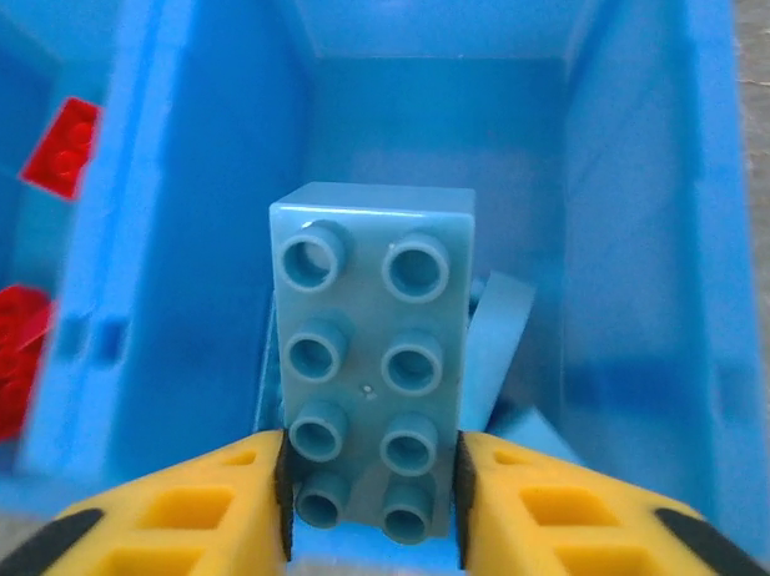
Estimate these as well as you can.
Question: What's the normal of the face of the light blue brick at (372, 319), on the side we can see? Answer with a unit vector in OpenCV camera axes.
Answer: x=-0.12, y=0.35, z=-0.93

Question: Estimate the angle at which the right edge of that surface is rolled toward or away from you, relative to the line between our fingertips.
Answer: 8° toward me

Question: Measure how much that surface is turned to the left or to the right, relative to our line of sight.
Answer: 9° to the left

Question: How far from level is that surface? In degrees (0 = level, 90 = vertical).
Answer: 31°

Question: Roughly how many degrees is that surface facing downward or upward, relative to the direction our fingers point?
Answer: 7° upward

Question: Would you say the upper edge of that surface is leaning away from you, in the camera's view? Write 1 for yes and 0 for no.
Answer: 0

